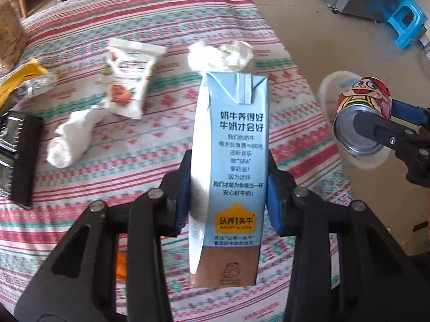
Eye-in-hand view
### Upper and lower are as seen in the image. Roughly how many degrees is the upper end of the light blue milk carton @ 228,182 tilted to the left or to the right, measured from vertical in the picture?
Right by 4°.

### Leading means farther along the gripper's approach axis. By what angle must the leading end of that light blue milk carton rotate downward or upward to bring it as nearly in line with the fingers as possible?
Turn it down by 59°.

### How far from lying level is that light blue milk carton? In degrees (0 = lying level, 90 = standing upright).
13°.

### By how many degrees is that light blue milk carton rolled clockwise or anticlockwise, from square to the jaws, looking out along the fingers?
Clockwise by 4°.

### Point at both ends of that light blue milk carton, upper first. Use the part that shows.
235,72 and 220,288

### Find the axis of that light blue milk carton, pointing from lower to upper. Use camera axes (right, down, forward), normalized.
[0.07, -1.00, -0.01]

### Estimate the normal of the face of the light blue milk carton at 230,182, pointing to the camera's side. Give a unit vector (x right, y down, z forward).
[0.04, 0.02, -1.00]

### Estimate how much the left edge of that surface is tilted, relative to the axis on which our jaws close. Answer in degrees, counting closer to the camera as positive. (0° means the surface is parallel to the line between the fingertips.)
5

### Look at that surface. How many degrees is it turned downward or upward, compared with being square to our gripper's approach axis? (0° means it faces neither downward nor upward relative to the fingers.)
Up by 30°.

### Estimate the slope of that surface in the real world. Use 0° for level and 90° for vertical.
14°.

